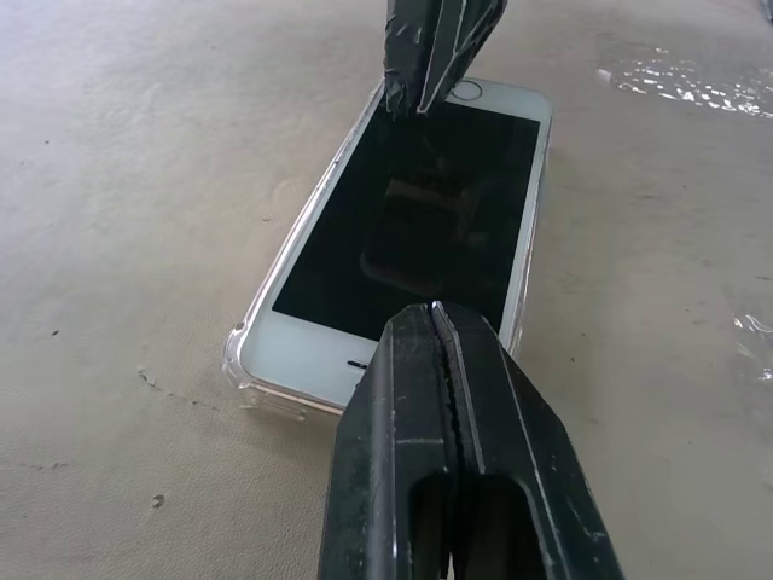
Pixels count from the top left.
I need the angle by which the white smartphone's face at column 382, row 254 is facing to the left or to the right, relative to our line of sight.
right by 2 deg

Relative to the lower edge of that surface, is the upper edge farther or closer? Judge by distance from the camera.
farther

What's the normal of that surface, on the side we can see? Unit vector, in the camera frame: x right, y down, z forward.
(0.03, -0.55, -0.83)

